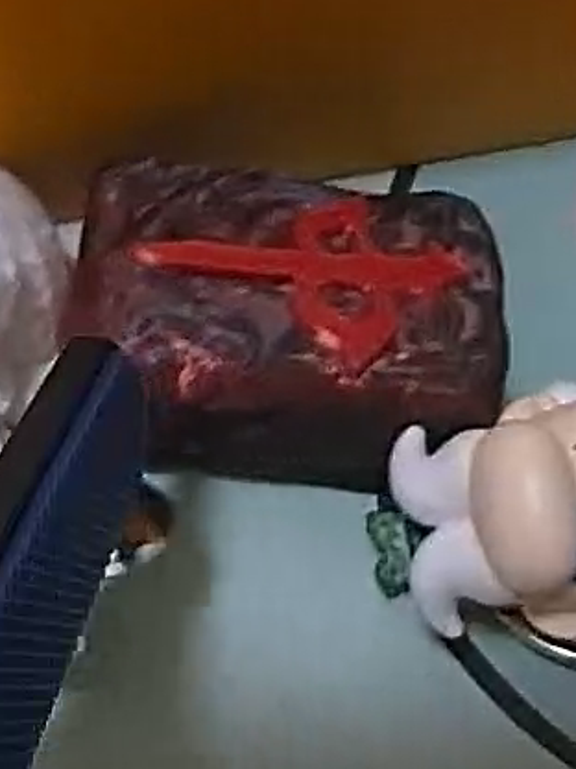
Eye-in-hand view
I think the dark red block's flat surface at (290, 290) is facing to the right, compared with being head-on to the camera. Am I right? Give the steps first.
Normal (right, down, forward): x=0.13, y=-0.46, z=-0.88
Result: yes
